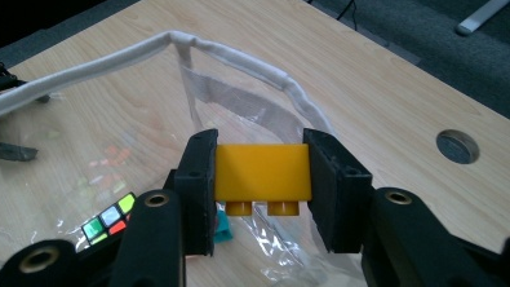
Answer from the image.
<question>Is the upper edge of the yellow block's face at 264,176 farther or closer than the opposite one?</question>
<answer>farther</answer>
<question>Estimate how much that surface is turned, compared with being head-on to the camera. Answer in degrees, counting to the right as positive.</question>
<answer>7</answer>
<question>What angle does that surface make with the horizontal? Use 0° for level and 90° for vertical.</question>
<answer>14°</answer>
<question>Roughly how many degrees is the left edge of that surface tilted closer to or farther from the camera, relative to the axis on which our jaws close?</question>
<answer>closer by 1°</answer>
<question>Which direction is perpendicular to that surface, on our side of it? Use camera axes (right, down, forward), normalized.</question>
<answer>(0.09, -0.25, -0.96)</answer>
